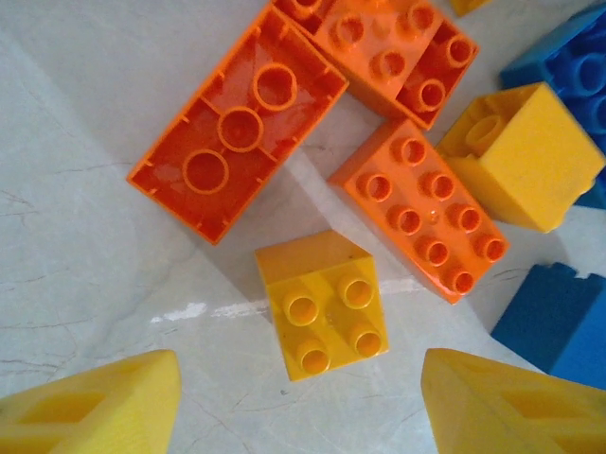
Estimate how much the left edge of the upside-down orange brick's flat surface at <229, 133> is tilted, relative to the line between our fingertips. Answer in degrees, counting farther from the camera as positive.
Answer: -13
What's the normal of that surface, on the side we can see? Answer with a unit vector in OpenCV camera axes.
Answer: x=0.24, y=0.16, z=-0.96
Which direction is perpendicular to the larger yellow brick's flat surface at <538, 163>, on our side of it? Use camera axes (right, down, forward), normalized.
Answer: x=0.22, y=0.20, z=-0.96
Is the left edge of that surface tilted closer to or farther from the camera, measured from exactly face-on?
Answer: Closer
